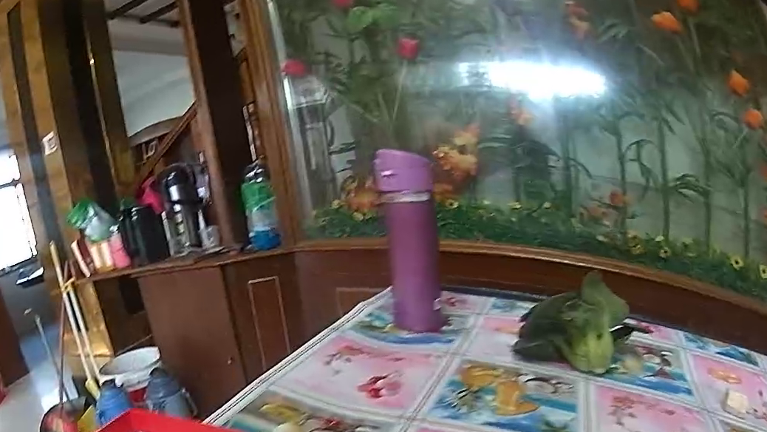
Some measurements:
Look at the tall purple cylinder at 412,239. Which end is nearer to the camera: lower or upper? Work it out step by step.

Ends: lower 418,331; upper 402,148
Axis, upper to lower (right, down, forward): [0.08, 0.99, 0.09]
Result: upper

